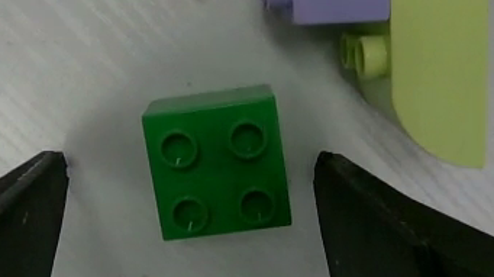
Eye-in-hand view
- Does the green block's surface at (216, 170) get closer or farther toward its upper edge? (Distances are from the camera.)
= Closer
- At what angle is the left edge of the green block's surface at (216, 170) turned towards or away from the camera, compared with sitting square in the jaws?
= Away by 2°
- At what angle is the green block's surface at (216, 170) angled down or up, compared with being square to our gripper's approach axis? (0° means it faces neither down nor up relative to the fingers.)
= Up by 39°
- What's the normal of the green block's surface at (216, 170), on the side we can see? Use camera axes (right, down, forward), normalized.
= (0.06, 0.26, -0.96)
